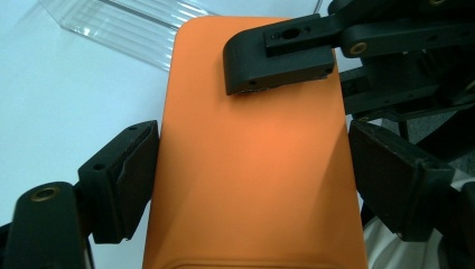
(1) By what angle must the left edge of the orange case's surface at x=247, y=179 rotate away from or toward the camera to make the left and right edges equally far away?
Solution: Turn it 3 degrees away from the camera
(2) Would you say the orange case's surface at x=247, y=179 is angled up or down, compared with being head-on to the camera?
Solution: Up
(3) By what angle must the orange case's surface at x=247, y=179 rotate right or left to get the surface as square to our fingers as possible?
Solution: Turn it 2 degrees left
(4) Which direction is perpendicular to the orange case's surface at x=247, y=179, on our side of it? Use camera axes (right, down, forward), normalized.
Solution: (0.02, -0.37, -0.93)
